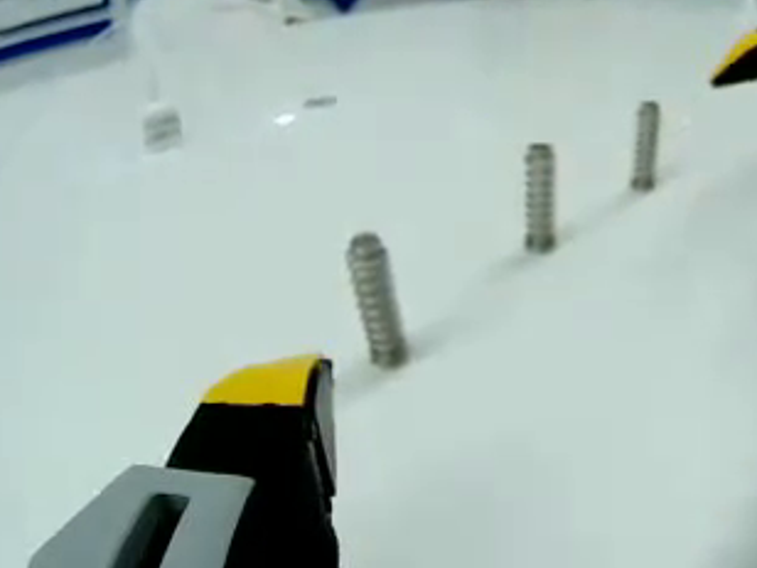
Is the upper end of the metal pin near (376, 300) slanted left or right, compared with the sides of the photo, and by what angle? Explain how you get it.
Ends: upper (363, 233); lower (392, 367)
Result: Left by 12 degrees

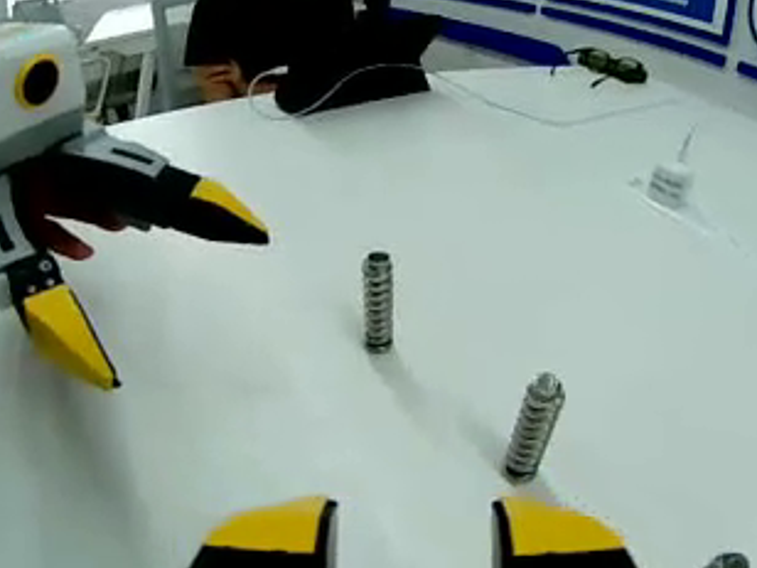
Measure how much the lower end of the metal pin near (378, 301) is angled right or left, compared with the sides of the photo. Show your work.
Ends: lower (378, 350); upper (378, 252)
Result: 0 degrees

